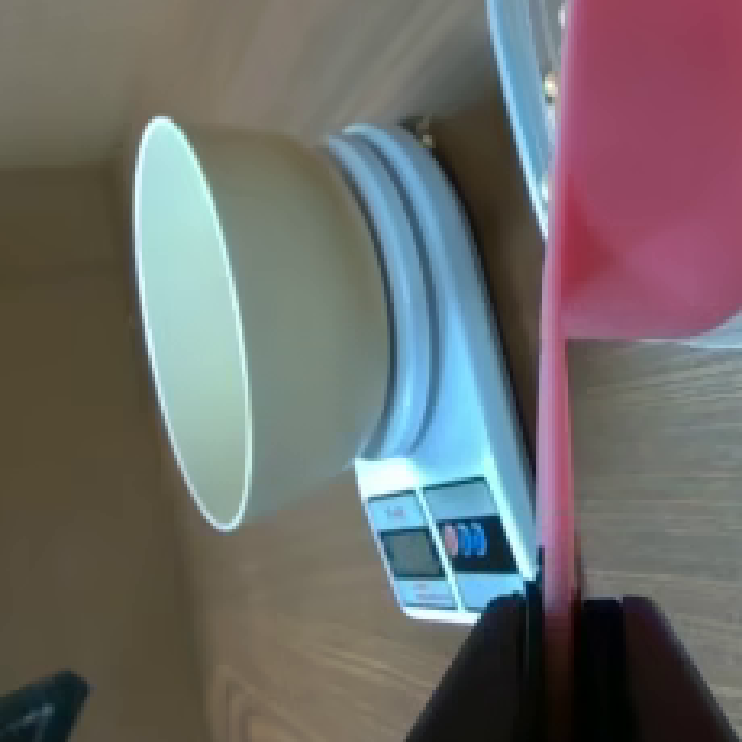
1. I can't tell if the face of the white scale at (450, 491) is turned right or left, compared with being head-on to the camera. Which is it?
left
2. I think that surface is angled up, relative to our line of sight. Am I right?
no
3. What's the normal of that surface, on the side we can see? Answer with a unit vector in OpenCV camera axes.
x=-0.89, y=0.28, z=-0.36
